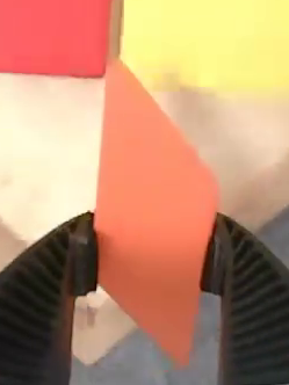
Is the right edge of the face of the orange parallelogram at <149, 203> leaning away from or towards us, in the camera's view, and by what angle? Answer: towards by 2 deg
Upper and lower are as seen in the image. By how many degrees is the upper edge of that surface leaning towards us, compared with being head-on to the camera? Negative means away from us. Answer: 24
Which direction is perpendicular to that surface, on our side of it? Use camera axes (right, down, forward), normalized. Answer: [-0.04, 0.39, -0.92]
